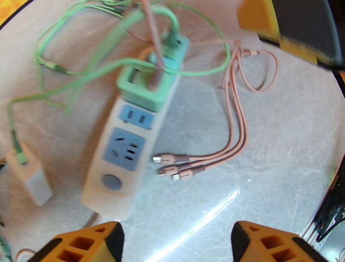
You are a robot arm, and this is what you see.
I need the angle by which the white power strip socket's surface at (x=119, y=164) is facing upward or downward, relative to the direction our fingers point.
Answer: 35 degrees upward
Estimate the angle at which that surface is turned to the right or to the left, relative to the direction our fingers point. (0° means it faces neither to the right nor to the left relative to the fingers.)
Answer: 13 degrees to the right
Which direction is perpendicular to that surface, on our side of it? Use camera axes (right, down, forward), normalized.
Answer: [0.18, -0.16, -0.97]
